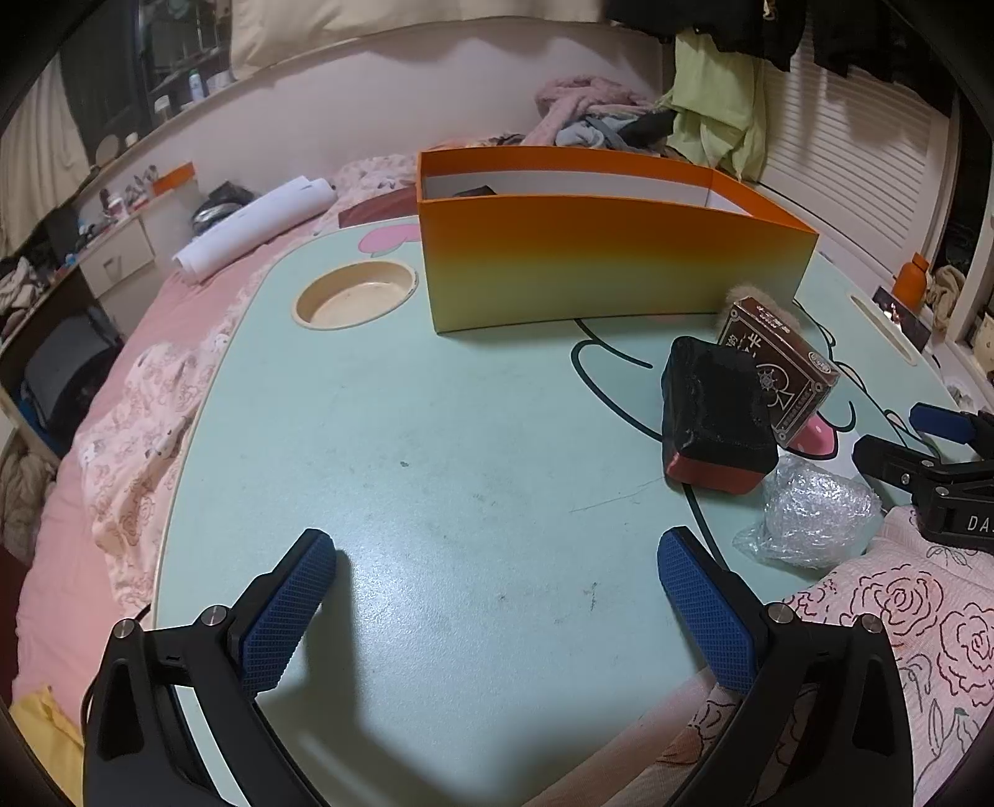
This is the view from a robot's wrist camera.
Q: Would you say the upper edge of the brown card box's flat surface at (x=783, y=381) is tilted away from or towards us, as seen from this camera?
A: Towards us.
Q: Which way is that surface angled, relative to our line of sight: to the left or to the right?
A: To the left.
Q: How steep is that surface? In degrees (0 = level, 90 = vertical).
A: 84°.
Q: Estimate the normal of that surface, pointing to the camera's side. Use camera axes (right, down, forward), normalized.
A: (-0.83, 0.35, -0.43)
